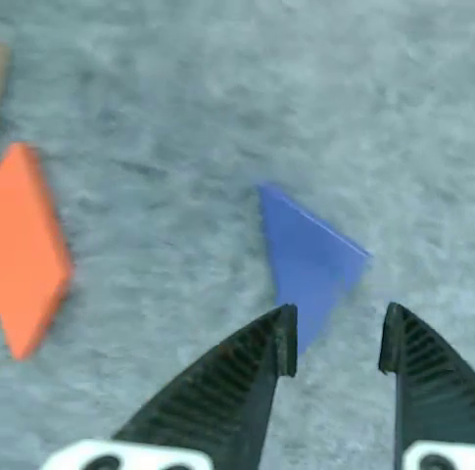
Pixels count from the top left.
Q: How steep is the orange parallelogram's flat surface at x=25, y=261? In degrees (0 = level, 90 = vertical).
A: 1 degree
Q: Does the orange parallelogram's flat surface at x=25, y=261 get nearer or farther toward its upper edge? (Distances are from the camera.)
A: nearer
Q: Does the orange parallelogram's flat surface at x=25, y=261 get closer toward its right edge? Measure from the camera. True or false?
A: true
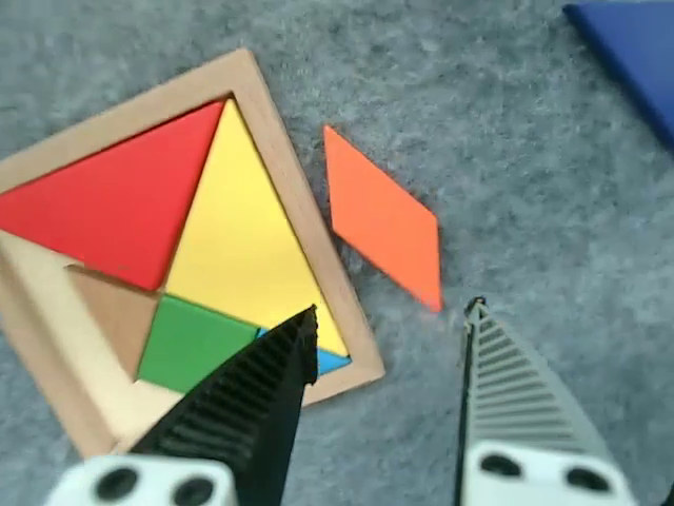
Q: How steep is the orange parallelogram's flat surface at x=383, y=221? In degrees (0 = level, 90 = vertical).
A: 3 degrees
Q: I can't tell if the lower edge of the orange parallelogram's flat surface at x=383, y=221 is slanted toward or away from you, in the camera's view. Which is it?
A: away
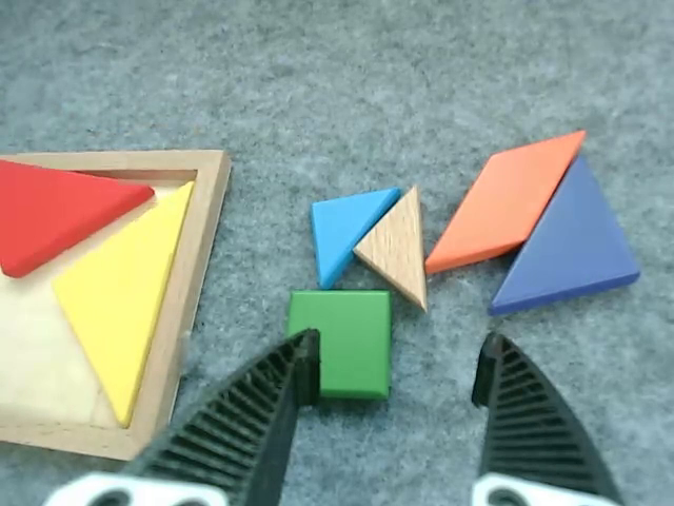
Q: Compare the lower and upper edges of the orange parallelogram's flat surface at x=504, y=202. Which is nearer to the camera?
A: lower
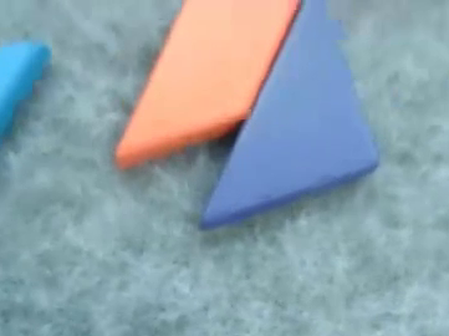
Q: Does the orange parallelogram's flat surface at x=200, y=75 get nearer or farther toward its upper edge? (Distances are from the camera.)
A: farther
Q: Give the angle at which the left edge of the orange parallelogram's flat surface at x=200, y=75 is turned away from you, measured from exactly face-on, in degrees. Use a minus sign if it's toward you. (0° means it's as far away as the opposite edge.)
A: 0
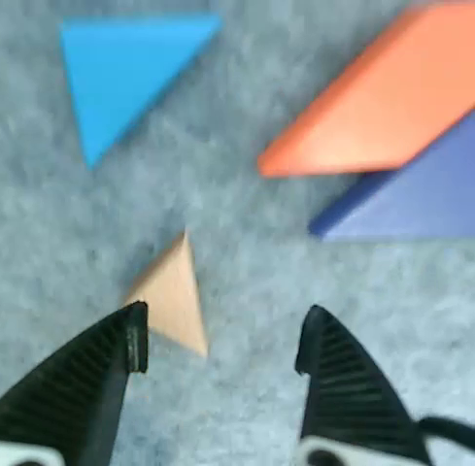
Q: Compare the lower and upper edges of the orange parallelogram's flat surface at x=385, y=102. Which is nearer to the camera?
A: upper
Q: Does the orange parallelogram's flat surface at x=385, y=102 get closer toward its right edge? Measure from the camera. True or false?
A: false
